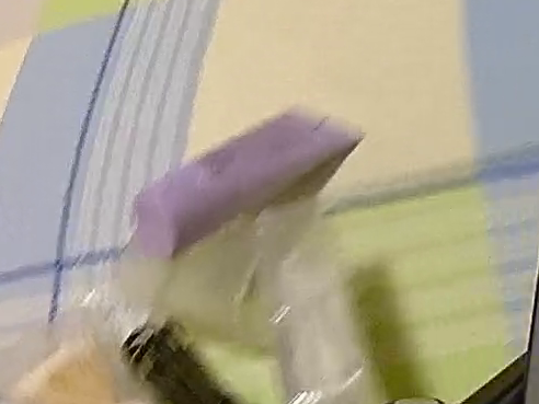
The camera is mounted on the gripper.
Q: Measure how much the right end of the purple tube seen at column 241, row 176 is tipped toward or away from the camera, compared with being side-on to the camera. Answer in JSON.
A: {"direction": "away", "degrees": 41}
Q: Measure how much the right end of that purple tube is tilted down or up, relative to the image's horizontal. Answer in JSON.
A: {"direction": "up", "degrees": 27}
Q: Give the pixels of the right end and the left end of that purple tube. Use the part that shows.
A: column 355, row 120 and column 129, row 235
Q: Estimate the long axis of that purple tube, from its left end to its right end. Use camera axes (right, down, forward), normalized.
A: x=0.67, y=-0.35, z=0.66
